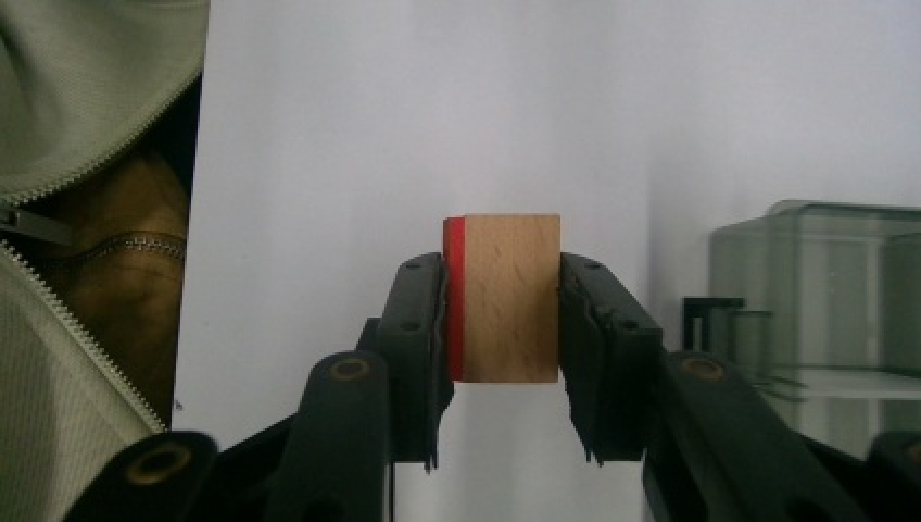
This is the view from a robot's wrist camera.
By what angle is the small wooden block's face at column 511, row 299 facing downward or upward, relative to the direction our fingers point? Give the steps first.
Normal (right, down, forward): [0.03, -0.01, -1.00]
Fingers: [-0.01, -0.31, 0.95]
Result: Upward by 19 degrees.
